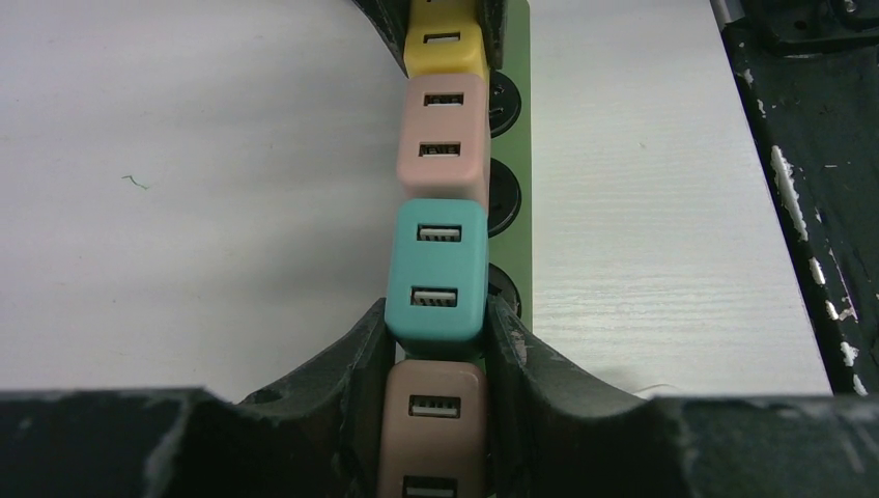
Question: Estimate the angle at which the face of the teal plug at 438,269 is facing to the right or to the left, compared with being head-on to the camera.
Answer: Left by 4 deg.

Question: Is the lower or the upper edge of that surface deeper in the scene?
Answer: Upper.

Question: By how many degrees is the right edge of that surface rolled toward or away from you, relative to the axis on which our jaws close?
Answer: Toward by 3 deg.

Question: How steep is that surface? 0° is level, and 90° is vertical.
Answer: 1 deg.

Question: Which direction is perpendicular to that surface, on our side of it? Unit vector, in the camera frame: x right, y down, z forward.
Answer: [-0.07, -0.34, -0.94]

